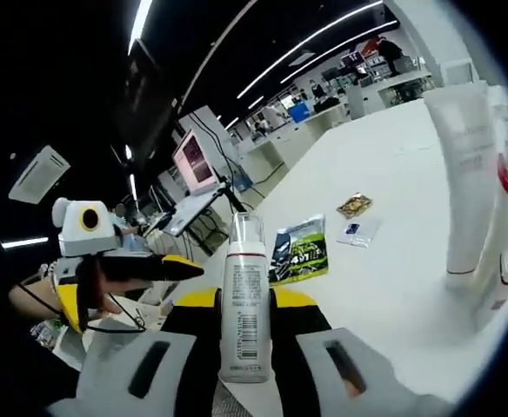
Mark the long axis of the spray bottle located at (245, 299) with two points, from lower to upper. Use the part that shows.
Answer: (244, 382) and (246, 213)
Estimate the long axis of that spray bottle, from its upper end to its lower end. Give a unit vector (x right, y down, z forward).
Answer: (0.02, 0.73, -0.68)
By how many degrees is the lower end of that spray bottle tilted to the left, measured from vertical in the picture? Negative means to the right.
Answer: 0
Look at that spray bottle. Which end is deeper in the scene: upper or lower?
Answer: the upper end
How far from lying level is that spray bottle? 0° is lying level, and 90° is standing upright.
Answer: 21 degrees
